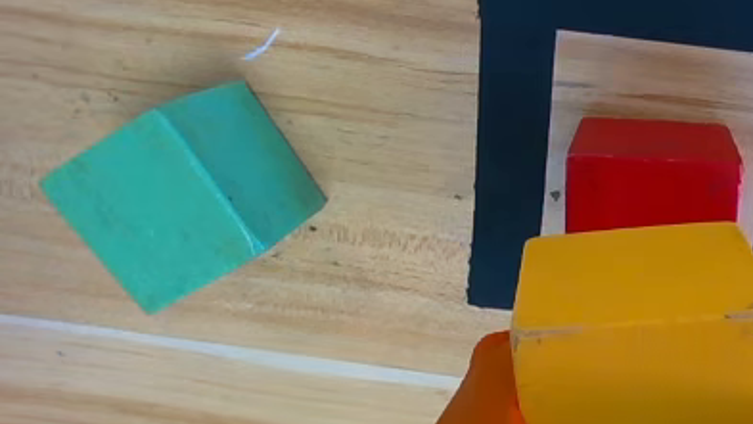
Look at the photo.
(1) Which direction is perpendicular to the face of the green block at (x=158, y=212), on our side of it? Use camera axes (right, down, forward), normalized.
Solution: (-0.33, 0.30, -0.89)
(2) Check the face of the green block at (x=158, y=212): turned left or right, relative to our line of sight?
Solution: left
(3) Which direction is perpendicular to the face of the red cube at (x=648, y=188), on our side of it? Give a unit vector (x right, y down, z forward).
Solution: (-0.33, 0.33, -0.88)
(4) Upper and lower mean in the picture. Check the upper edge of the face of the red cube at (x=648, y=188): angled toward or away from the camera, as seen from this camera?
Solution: toward
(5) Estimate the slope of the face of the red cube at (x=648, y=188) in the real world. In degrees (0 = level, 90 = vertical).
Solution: 0°
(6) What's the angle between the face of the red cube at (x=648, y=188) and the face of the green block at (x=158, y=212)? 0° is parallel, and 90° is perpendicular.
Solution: 2°
